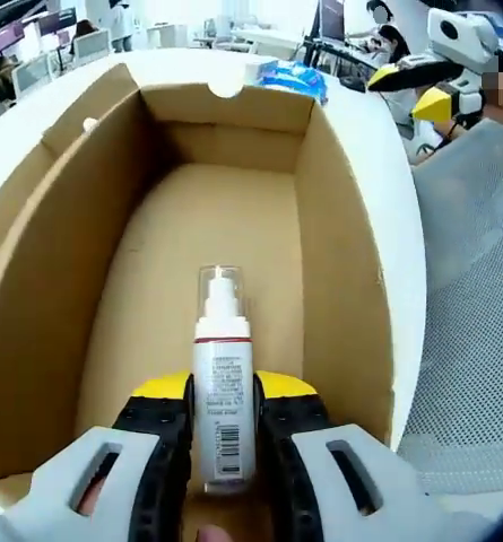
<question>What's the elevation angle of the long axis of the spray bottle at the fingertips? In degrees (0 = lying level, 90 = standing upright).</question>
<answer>7°</answer>
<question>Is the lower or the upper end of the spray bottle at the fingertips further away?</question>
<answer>the upper end</answer>
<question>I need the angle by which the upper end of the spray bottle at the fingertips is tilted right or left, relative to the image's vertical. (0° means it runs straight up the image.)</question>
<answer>1° left</answer>
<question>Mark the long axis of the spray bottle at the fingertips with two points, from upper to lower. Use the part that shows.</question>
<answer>column 222, row 266 and column 226, row 494</answer>
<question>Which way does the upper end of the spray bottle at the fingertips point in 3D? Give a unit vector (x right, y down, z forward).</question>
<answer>(-0.08, -0.83, 0.55)</answer>
